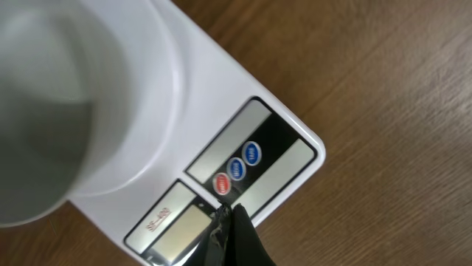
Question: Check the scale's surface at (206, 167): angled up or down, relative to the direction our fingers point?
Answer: up

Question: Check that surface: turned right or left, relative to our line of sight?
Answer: left

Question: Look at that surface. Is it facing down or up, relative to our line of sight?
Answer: down

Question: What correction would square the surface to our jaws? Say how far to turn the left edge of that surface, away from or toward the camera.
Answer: turn it toward the camera by 5 degrees

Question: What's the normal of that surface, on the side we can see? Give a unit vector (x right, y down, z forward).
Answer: x=-0.08, y=0.21, z=-0.98

